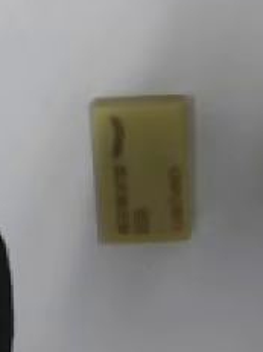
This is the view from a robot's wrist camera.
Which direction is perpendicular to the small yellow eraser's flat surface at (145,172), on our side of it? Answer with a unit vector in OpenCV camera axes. x=-0.07, y=0.31, z=-0.95
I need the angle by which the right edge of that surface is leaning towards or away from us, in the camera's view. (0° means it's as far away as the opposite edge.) Towards by 3 degrees
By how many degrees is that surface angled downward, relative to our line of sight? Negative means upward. 18
